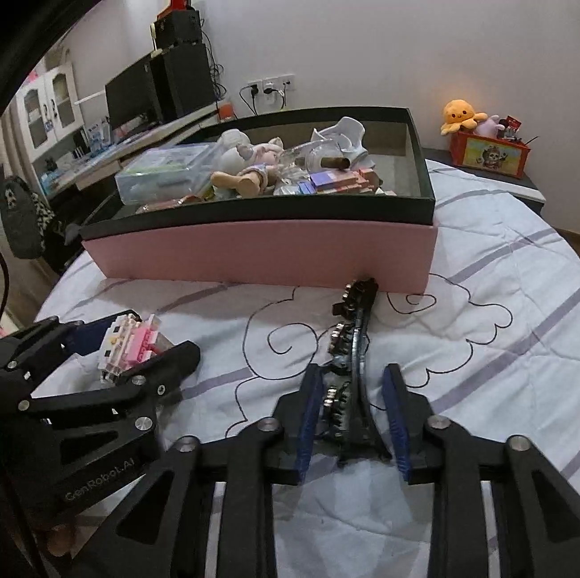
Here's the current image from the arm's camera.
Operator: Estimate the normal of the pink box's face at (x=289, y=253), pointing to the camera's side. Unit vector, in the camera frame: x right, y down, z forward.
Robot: x=-0.27, y=0.72, z=-0.64
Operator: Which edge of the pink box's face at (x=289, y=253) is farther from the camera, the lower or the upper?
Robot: The lower edge.
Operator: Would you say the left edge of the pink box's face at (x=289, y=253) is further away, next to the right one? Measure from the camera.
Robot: Yes.
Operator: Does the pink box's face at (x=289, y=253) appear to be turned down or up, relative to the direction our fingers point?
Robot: Down.
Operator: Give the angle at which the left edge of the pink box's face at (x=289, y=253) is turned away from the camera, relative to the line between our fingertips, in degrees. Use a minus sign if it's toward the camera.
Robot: 7
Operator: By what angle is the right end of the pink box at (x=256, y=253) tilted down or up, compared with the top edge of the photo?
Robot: 0°.
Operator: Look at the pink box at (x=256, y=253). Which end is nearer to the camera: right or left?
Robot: The right end.
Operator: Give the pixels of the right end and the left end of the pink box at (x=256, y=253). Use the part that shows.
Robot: (x=435, y=260) and (x=83, y=261)
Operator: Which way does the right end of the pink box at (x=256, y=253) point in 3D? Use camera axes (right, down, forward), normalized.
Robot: x=0.94, y=0.05, z=-0.33
